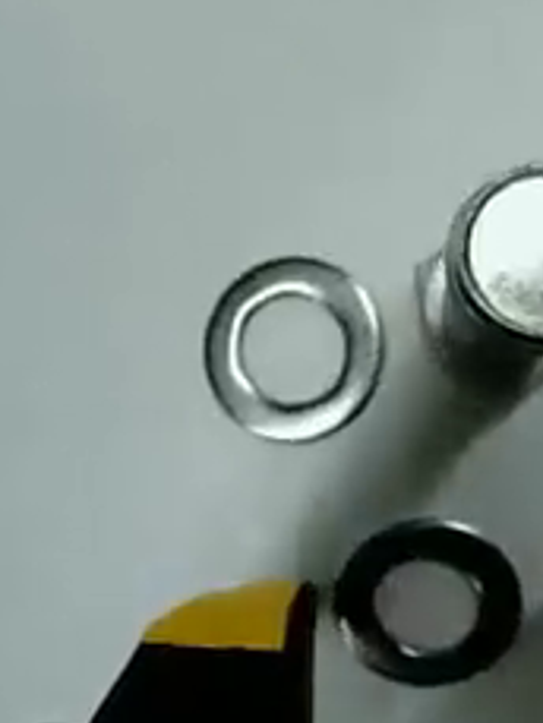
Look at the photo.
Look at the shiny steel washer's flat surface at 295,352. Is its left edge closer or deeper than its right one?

Deeper

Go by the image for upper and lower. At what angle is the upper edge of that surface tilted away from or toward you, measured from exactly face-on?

1° away from me

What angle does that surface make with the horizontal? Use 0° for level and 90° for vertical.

0°

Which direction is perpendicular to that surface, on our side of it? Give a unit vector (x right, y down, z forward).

x=-0.26, y=-0.01, z=-0.97

